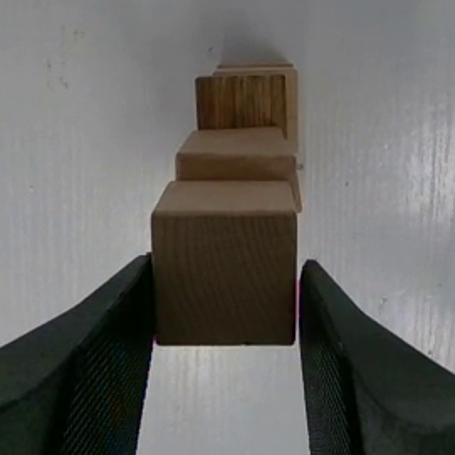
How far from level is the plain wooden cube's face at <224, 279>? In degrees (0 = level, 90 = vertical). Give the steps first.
Normal (right, down, forward): (-0.03, 0.22, -0.98)
Up: (-0.04, 0.28, -0.96)
Result: 3°
